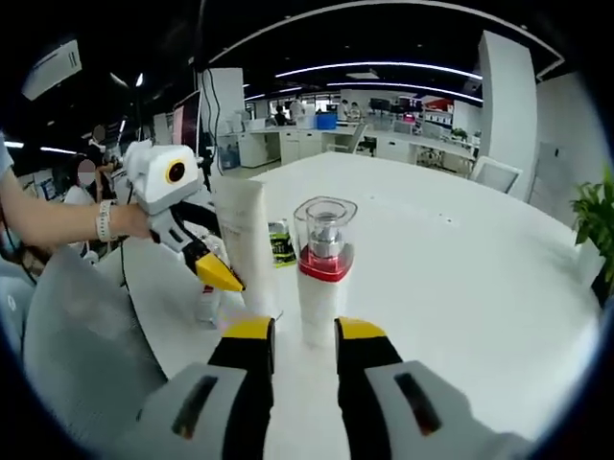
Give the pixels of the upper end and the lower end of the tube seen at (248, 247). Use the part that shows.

(234, 173) and (268, 320)

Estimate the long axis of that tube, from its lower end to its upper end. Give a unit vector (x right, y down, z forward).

(-0.07, -0.90, -0.43)

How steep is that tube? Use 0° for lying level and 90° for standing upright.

84°

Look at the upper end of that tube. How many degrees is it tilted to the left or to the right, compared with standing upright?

2° right

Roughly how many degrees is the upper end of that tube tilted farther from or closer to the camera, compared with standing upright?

6° farther

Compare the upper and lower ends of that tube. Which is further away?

Lower

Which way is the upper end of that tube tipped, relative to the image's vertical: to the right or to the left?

Left

